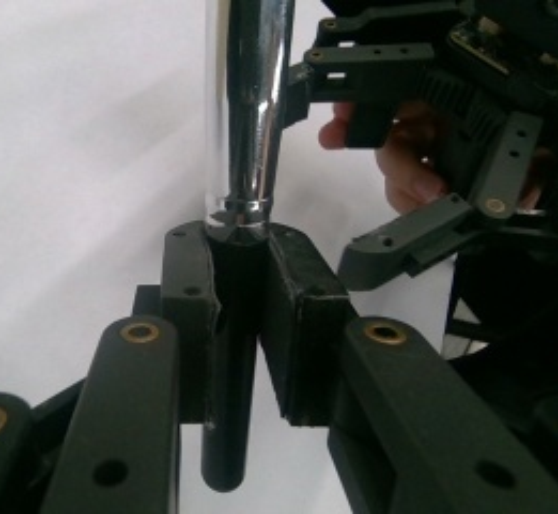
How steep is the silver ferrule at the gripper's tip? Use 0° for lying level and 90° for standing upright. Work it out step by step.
Ends: upper (x=249, y=0); lower (x=240, y=241)
Axis, lower to upper (right, down, forward): [0.08, -0.88, -0.47]
Up: [0.66, -0.41, -0.62]
Result: 45 deg
